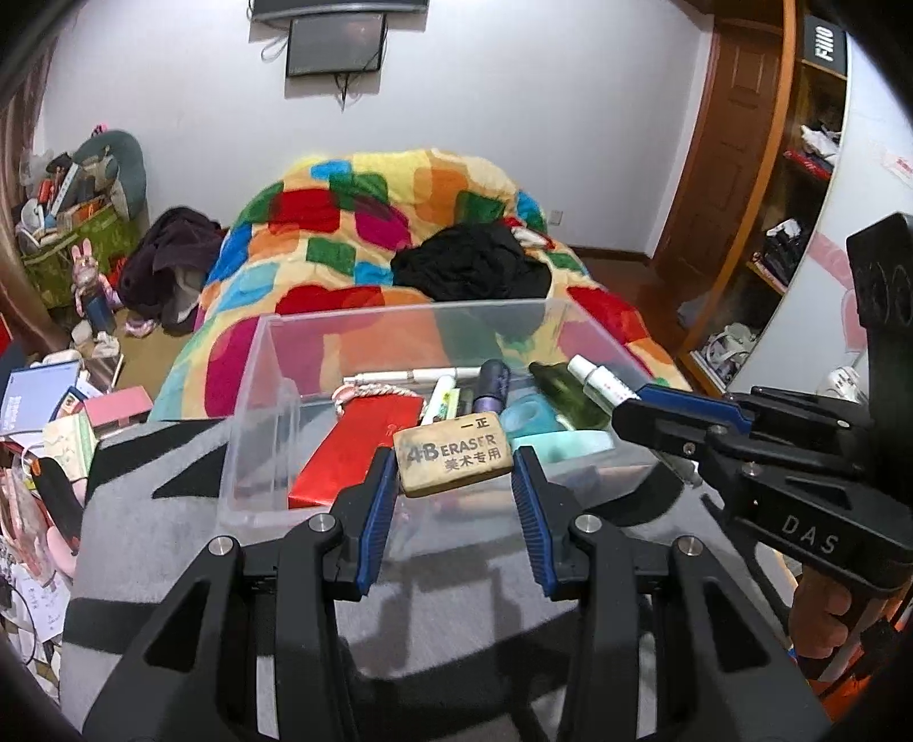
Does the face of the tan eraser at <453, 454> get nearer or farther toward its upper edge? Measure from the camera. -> farther
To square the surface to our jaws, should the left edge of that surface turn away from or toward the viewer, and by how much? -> turn it 1 degree away from the viewer
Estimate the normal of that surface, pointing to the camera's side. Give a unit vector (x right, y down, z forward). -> x=0.04, y=-0.56, z=-0.83
